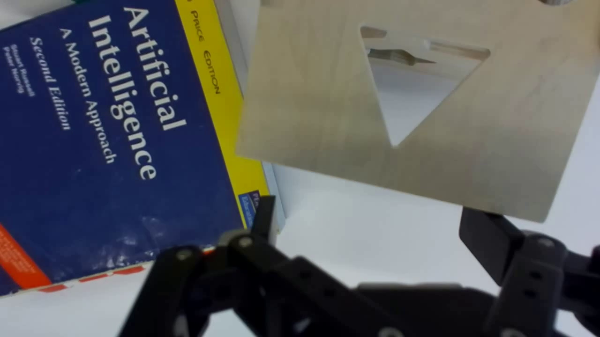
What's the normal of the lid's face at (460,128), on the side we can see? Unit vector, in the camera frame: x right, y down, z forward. (-0.10, 0.17, -0.98)
